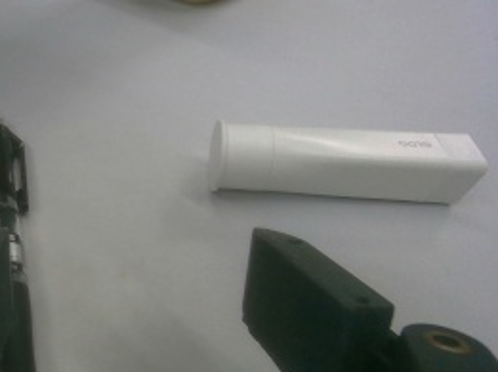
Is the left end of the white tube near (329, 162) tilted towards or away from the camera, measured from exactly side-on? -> towards
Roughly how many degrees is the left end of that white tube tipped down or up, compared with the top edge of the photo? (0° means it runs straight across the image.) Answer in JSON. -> {"direction": "up", "degrees": 3}
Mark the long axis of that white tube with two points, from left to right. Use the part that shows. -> (211, 155) and (484, 171)
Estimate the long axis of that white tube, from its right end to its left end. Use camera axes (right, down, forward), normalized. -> (-0.95, -0.08, -0.29)
